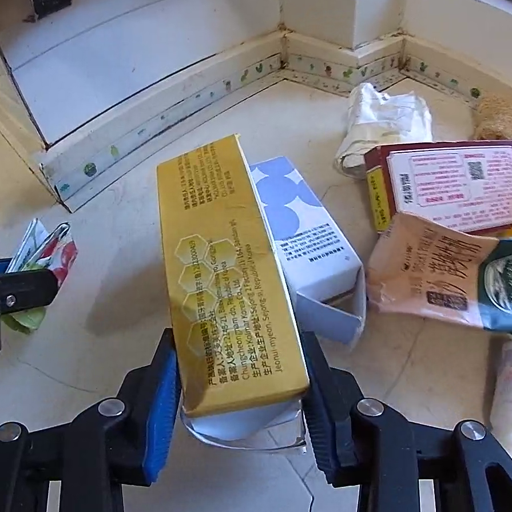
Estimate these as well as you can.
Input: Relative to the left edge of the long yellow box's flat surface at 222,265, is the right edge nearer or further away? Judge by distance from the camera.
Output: nearer
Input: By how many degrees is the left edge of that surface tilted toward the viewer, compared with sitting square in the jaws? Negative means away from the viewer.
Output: -11
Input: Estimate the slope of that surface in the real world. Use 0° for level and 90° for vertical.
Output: 4°
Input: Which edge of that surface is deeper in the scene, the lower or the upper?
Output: the upper edge
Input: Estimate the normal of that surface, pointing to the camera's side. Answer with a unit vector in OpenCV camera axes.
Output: (-0.14, -0.53, -0.84)
